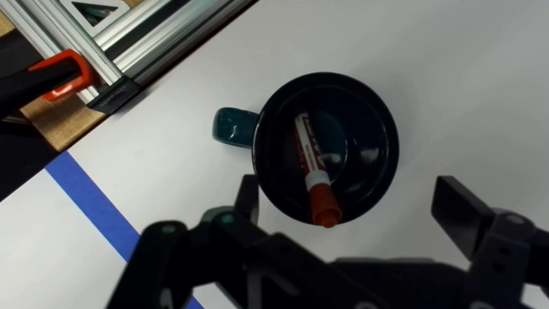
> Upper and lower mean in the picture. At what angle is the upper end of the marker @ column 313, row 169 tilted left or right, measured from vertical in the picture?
Left by 16 deg
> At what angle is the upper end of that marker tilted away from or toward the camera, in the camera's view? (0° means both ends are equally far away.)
Away by 44 deg
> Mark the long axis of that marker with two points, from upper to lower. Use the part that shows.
column 297, row 112 and column 329, row 227
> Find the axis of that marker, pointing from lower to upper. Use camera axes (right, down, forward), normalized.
x=-0.11, y=-0.68, z=0.72
